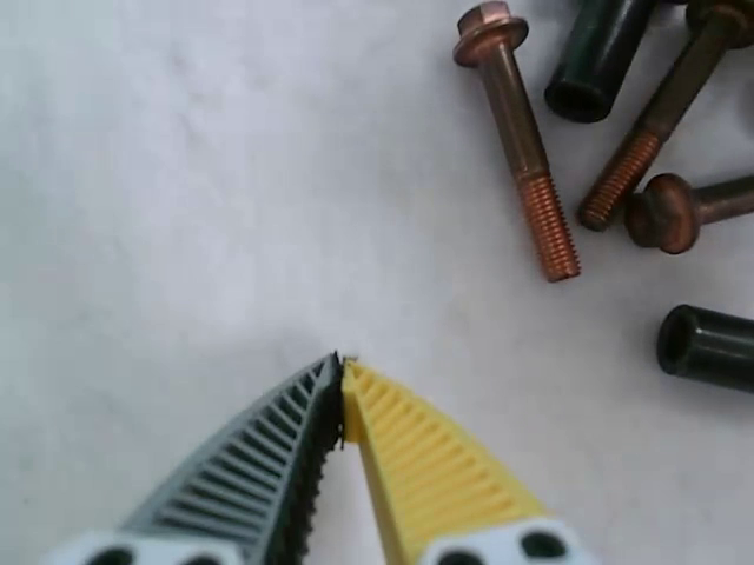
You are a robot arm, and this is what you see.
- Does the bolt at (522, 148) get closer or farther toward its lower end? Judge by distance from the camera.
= closer
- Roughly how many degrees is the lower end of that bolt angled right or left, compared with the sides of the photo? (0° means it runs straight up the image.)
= 18 degrees right
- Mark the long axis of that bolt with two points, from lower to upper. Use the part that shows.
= (565, 279) and (477, 6)
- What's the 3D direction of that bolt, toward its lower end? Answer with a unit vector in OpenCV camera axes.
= [0.29, 0.96, -0.08]
